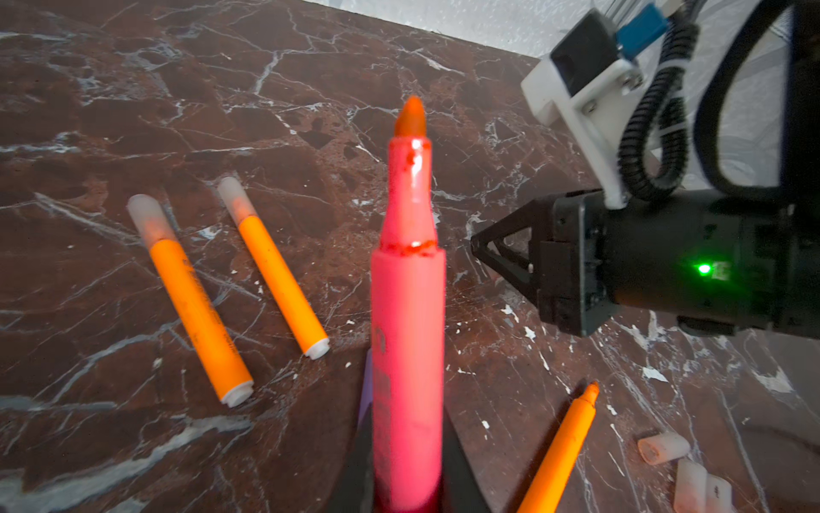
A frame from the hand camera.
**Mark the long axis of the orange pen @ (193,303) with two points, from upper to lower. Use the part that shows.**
(138,194) and (242,402)

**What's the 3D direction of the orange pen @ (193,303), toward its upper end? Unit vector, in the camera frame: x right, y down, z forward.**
(-0.62, -0.74, 0.25)

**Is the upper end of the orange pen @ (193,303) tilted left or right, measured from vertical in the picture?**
left

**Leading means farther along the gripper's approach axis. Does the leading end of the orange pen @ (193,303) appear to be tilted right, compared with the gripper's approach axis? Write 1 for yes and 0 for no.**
0

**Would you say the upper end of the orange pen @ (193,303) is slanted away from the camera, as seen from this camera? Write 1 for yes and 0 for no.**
1

